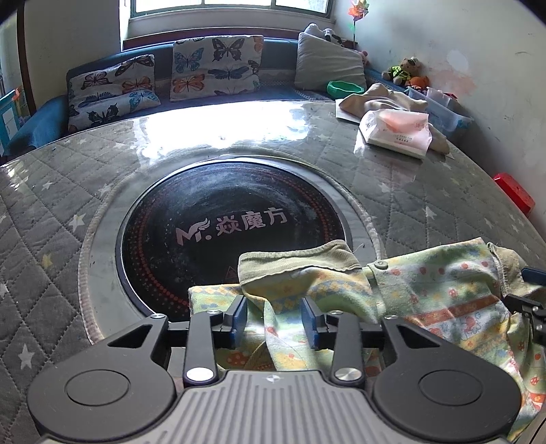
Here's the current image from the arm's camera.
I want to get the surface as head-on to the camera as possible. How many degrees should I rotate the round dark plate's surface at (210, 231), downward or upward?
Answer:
Turn it 42° down.
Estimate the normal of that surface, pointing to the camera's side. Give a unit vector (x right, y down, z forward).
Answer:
x=0.10, y=-0.69, z=-0.71
